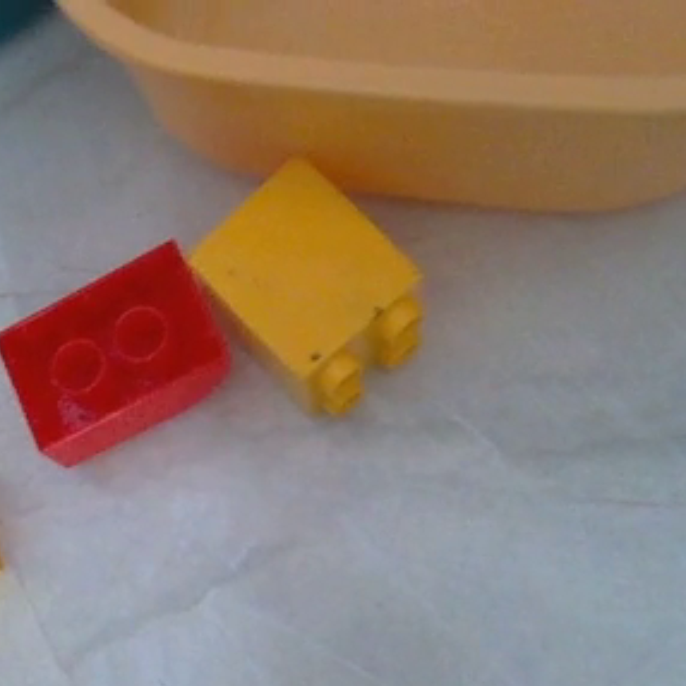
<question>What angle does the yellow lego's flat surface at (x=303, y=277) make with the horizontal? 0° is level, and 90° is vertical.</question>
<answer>1 degree</answer>
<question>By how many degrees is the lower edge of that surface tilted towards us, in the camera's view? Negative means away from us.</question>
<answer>21</answer>
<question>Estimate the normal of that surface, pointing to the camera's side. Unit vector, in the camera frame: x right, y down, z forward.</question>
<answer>[-0.05, -0.29, -0.95]</answer>
